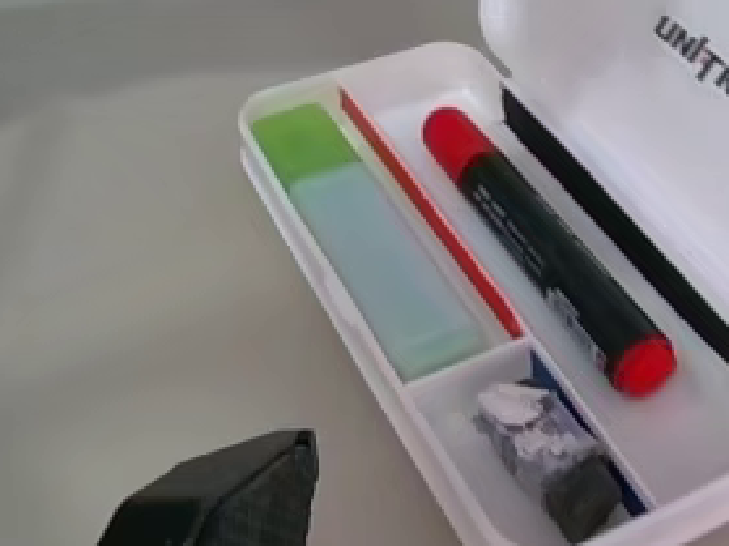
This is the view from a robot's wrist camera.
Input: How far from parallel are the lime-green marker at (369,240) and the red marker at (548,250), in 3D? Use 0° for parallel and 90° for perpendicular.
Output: 4 degrees
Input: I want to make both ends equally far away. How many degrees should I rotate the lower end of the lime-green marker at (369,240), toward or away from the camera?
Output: Turn it 42 degrees away from the camera
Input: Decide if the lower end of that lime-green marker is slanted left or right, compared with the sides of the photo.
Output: Right
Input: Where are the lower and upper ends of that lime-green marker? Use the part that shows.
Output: (453,368) and (281,105)
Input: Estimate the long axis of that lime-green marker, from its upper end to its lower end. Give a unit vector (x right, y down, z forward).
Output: (0.40, 0.65, -0.64)
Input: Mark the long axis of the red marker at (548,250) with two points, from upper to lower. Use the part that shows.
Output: (431,114) and (661,384)
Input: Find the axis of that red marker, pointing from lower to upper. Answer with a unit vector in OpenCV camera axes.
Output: (-0.39, -0.60, 0.70)
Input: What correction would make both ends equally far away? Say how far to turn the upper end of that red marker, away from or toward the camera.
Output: Turn it 40 degrees toward the camera
